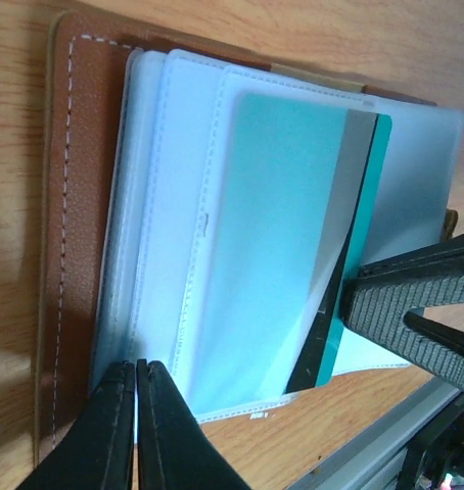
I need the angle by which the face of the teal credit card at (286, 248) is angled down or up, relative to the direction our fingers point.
9° up.
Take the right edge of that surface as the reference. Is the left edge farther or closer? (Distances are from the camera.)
Closer.
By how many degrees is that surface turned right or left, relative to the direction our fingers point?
25° right.
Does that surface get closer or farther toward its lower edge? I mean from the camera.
Farther.
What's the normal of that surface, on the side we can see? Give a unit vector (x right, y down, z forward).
x=0.60, y=0.28, z=-0.75
